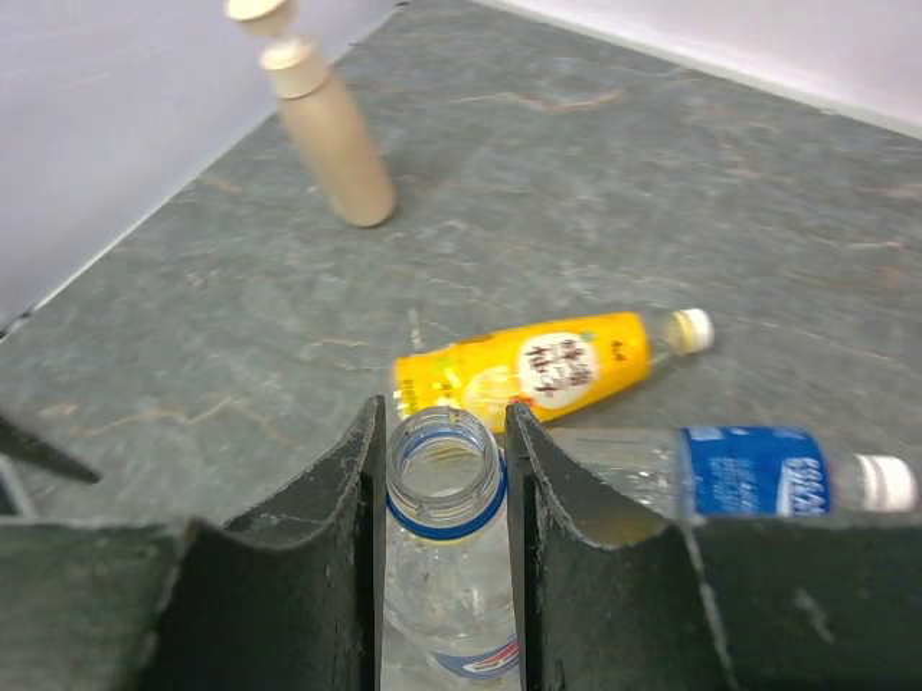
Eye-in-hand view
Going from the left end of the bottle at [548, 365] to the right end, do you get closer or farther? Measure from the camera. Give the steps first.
Ends: right [713, 331]; left [394, 396]
Axis, left to right (right, down, forward): (0.98, -0.19, 0.08)
Result: Farther.
